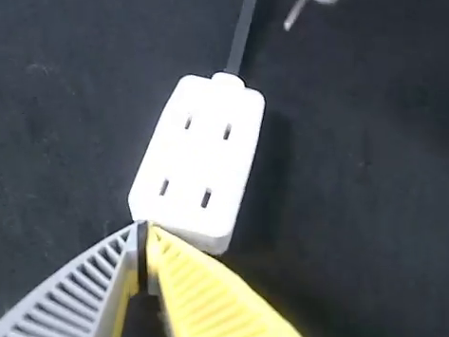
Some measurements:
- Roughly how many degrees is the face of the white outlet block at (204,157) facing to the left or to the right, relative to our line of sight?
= 0°
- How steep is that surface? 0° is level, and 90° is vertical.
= 4°
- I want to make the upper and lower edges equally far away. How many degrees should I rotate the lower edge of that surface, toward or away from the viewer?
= turn it 25° away from the viewer
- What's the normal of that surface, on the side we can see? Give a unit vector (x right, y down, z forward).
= (0.04, -0.39, -0.92)
